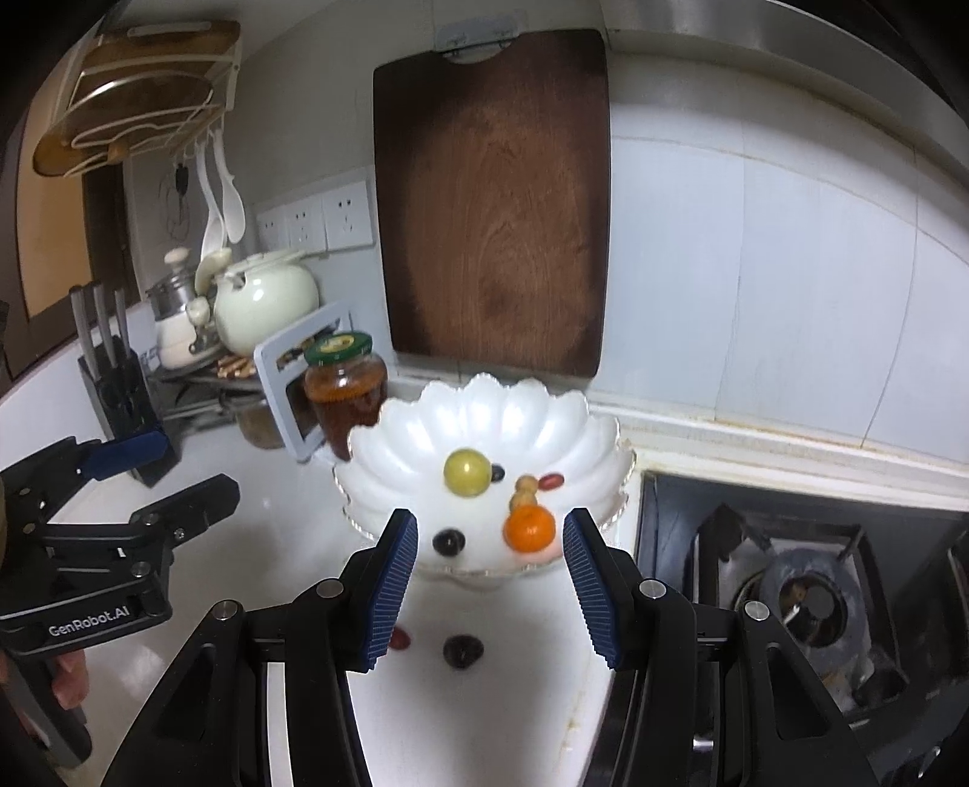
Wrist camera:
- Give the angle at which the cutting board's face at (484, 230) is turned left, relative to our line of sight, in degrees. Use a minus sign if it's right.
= 23
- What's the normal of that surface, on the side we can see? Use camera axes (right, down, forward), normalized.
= x=-0.38, y=0.45, z=-0.81
